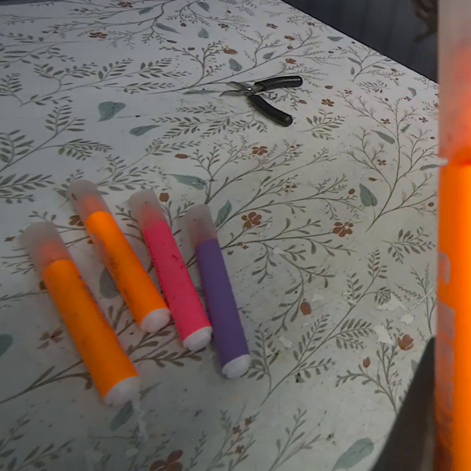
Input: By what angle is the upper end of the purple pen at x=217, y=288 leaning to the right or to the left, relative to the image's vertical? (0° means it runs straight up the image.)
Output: 13° to the left
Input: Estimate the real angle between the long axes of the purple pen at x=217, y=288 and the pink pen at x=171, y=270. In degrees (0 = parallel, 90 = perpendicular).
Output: 7°
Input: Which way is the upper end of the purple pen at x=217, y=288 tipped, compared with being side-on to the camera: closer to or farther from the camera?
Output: Farther from the camera
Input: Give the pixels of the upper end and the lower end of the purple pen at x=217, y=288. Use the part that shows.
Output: x=197, y=205 and x=238, y=376
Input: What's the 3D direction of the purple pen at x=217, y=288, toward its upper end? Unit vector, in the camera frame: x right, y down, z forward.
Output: (-0.23, -0.73, 0.64)
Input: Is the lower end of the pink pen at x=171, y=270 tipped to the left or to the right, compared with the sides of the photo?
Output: To the right
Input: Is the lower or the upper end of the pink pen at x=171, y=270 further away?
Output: The upper end
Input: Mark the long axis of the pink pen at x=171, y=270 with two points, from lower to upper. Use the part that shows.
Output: x=201, y=348 and x=141, y=191
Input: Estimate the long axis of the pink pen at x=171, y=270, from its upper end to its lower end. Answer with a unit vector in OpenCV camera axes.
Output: (0.36, 0.71, -0.61)
